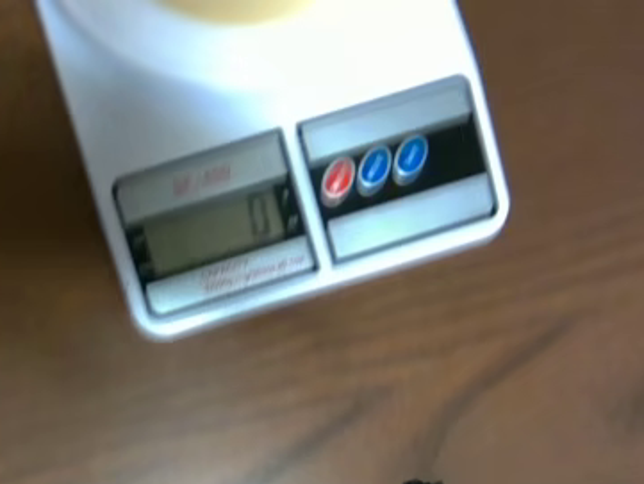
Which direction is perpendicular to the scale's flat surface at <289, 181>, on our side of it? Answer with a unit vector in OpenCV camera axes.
(0.33, -0.06, -0.94)
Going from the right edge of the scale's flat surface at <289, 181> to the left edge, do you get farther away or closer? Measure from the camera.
closer
